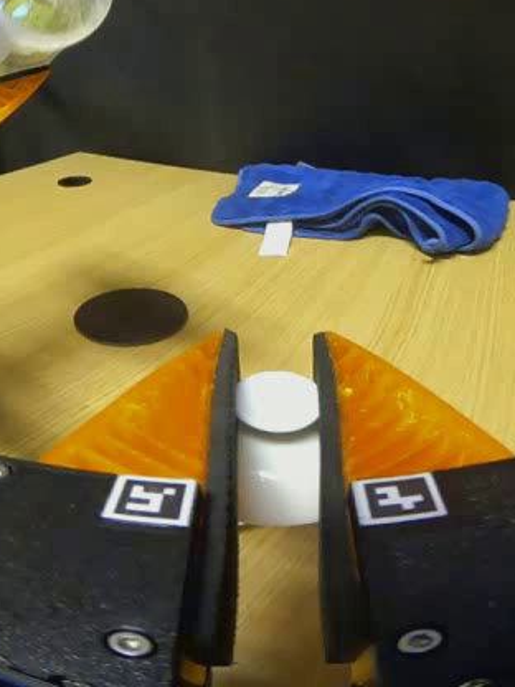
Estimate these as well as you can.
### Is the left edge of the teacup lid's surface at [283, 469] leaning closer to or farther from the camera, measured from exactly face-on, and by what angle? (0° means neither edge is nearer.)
7° farther from the camera

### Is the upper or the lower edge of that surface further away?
The upper edge

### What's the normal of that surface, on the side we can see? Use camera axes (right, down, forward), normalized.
x=-0.12, y=-0.74, z=-0.66

